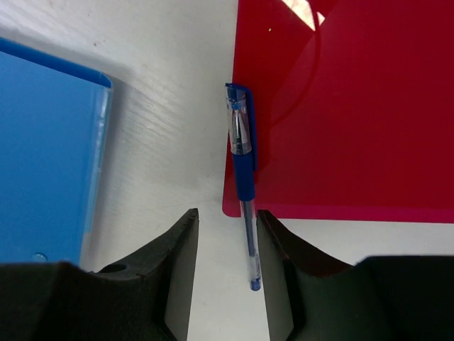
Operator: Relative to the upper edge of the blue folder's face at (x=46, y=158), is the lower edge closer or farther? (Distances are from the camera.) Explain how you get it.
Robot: Normal (right, down, forward): [-0.02, 0.47, -0.88]
Result: Farther
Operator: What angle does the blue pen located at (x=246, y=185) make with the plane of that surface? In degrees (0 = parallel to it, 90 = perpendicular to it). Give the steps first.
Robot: Ends: upper (x=237, y=83); lower (x=255, y=290)
Axis, lower to upper (right, down, forward): [-0.11, -0.83, -0.54]
Other normal: [-0.02, 0.47, -0.88]
Result: 5°
